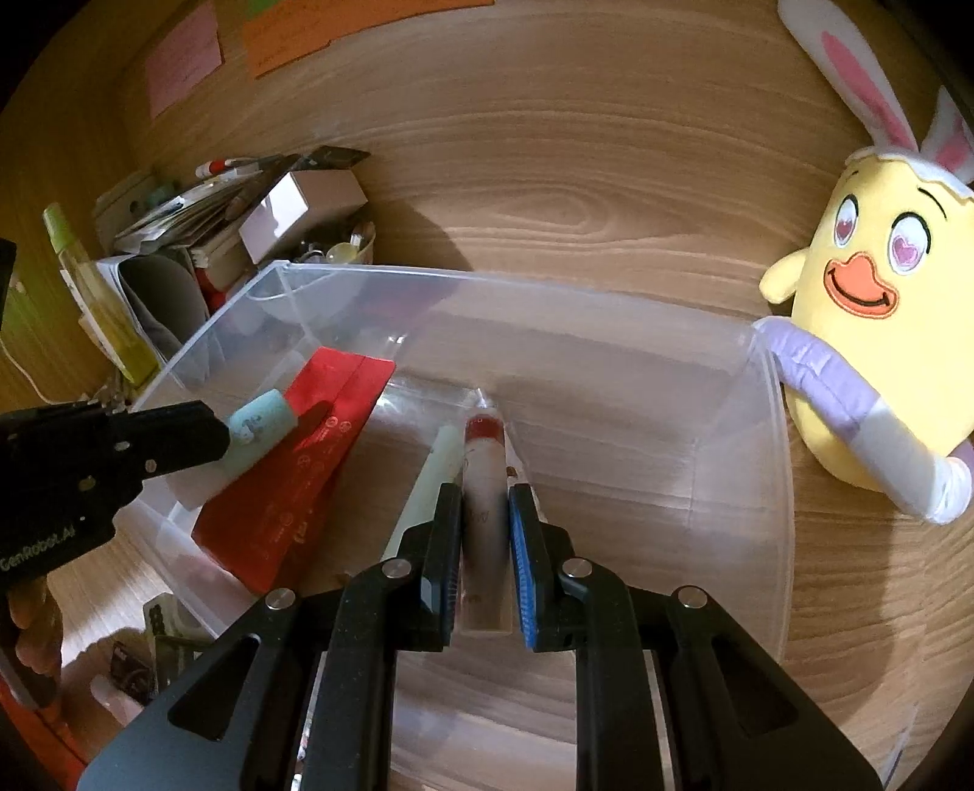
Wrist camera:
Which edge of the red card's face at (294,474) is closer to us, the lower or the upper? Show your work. Normal (right, down, forward): (0.01, -0.65, -0.76)
Result: Lower.
